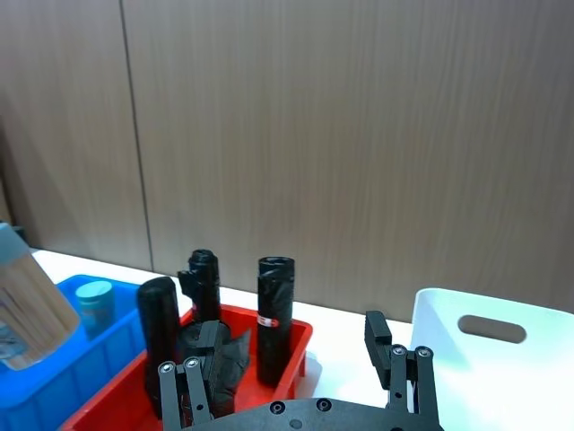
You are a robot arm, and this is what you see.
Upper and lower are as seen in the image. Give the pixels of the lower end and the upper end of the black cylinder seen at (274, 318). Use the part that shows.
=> (271, 385) and (276, 257)
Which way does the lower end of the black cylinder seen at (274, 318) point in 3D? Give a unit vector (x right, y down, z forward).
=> (-0.05, 0.98, 0.18)
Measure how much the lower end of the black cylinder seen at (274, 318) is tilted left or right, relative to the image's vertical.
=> left by 3°
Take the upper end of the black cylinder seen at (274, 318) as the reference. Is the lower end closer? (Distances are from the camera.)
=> no
